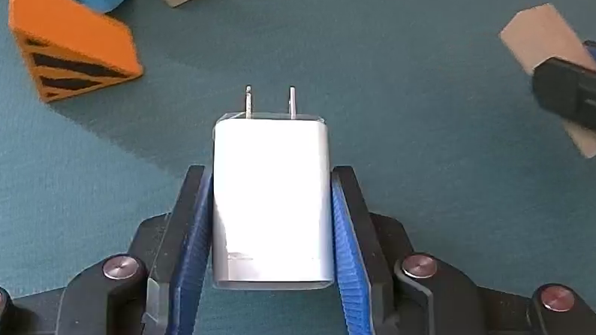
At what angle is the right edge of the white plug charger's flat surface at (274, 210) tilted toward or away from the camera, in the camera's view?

4° away from the camera.

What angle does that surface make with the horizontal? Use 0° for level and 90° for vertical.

10°.

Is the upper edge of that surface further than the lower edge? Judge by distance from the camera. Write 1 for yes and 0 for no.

1

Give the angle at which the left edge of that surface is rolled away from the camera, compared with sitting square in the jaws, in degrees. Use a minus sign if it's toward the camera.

-3

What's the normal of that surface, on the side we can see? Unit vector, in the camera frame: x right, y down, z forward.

x=0.12, y=-0.29, z=-0.95

